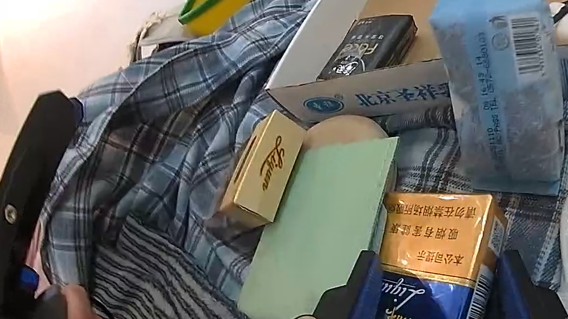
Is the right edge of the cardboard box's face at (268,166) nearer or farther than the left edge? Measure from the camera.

Farther

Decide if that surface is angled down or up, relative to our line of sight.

Up

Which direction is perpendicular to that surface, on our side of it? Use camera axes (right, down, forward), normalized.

x=0.42, y=-0.26, z=-0.87

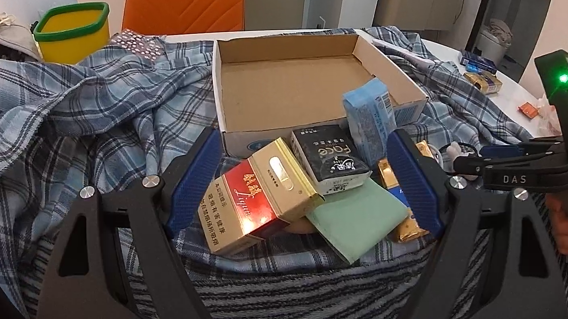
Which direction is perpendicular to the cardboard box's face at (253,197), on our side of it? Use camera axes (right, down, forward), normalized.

x=-0.37, y=-0.44, z=-0.82

